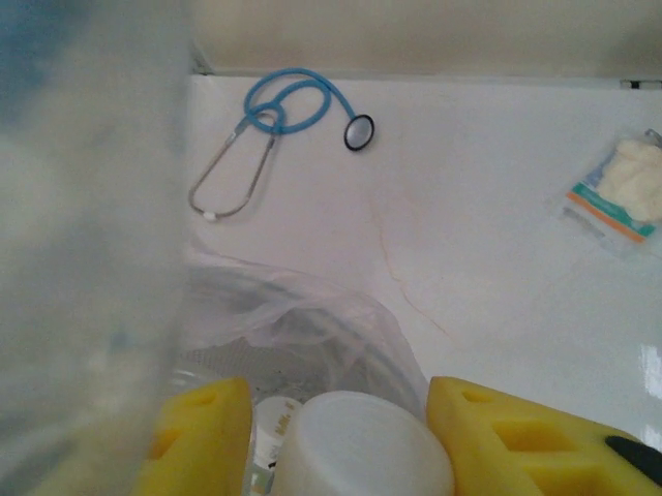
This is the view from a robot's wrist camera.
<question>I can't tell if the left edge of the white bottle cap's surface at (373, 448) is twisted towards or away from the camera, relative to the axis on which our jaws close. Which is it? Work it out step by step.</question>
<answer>Normal (right, down, forward): (0.16, -0.93, -0.34)
Line between the fingertips: (1.00, -0.02, -0.02)
Result: towards the camera</answer>
